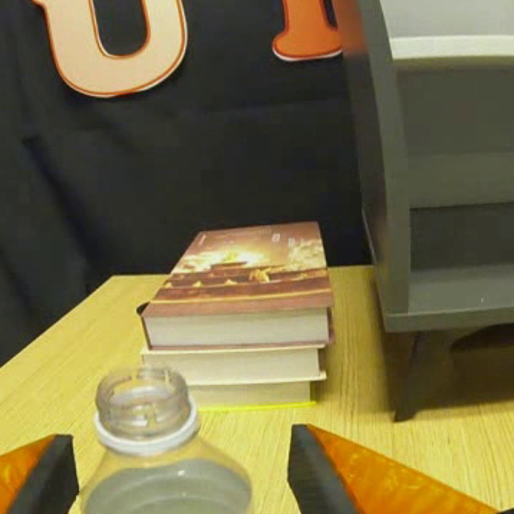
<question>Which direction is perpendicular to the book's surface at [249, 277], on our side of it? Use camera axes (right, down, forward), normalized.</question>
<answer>x=-0.12, y=-0.93, z=-0.36</answer>
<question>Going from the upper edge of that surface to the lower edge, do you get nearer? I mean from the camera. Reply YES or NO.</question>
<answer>YES</answer>
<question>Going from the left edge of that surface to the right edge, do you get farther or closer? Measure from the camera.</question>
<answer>closer</answer>
